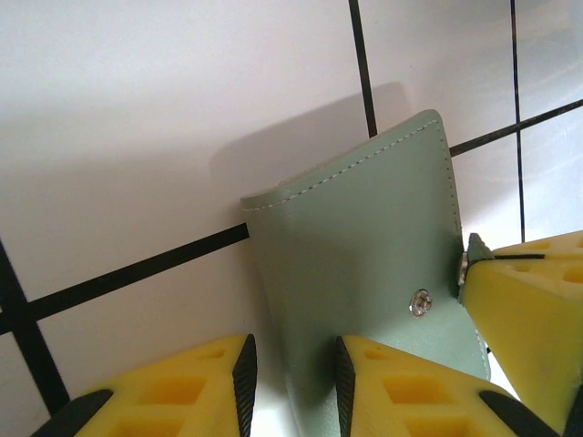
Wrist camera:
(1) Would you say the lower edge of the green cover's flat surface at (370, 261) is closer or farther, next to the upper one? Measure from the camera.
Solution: farther
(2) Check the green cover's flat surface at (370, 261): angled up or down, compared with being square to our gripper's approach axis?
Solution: up
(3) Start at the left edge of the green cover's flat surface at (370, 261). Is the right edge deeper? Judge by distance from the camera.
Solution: yes
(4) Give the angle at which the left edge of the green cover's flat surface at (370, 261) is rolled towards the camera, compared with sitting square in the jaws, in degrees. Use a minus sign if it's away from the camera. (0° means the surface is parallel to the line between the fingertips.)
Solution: 32
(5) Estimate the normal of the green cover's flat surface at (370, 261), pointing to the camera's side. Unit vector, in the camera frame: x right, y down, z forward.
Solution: x=0.52, y=0.10, z=-0.85
